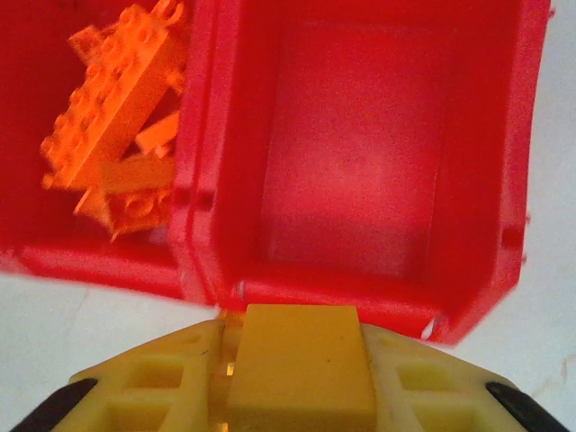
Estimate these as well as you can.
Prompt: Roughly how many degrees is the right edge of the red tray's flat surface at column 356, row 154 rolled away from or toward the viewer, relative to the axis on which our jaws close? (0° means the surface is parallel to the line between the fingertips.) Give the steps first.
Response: Normal (right, down, forward): x=-0.13, y=0.00, z=-0.99
Line between the fingertips: x=1.00, y=0.01, z=0.00
Result: 7° toward.

